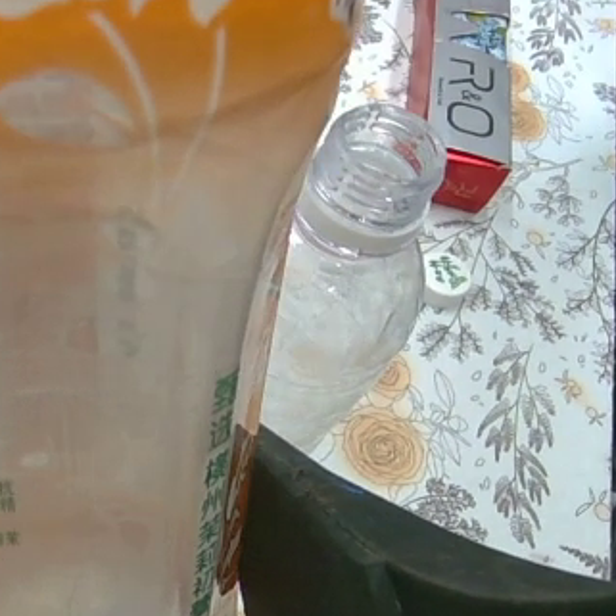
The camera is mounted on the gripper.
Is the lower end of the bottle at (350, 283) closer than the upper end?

No

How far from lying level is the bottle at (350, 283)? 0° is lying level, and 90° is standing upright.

68 degrees

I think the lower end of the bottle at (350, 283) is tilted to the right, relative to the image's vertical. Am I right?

No

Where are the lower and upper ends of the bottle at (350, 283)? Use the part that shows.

(309, 451) and (394, 105)

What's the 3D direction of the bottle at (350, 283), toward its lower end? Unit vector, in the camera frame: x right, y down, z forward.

[-0.16, 0.80, 0.58]

